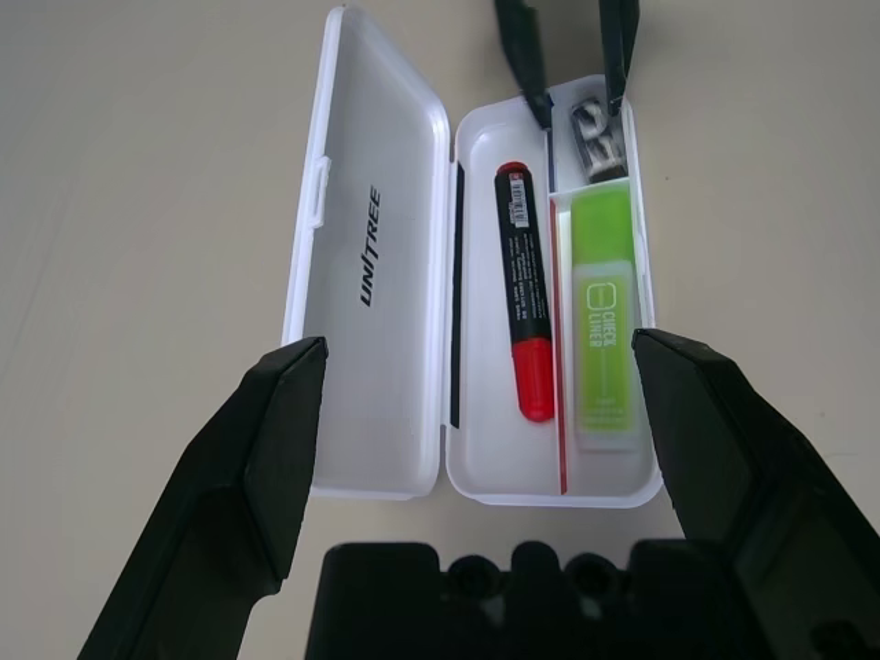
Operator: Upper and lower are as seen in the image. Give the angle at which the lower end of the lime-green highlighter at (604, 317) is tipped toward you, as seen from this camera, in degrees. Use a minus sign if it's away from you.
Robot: 19
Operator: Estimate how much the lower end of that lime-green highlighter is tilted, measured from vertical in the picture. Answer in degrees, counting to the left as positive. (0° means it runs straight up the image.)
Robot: -1
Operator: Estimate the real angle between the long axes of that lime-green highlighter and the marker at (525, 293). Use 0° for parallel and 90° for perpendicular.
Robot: 7°
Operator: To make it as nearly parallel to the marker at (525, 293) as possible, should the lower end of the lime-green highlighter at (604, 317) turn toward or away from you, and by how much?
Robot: Turn it 2° toward me
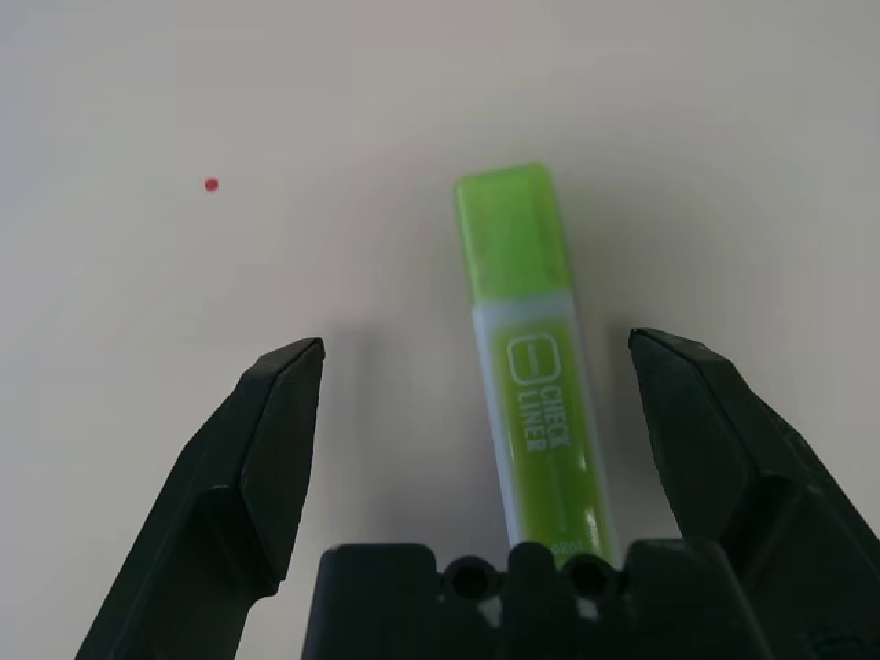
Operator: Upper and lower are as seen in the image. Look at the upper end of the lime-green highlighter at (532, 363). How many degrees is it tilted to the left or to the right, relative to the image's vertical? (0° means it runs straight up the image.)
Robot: 8° to the left
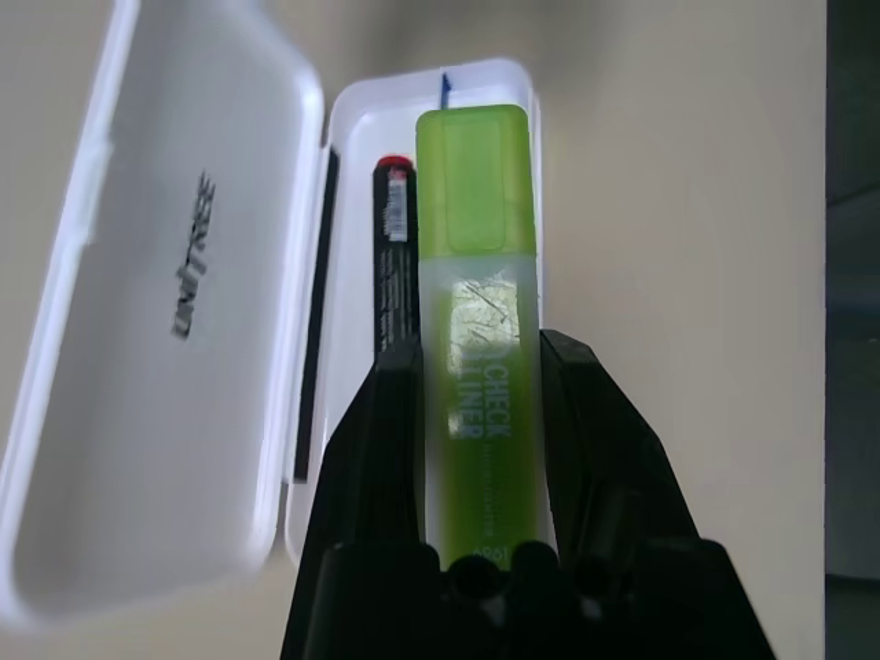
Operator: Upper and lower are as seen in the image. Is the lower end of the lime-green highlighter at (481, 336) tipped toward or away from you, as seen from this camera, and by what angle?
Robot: 8° toward me
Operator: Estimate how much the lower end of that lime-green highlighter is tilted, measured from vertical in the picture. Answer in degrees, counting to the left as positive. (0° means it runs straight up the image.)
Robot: -1
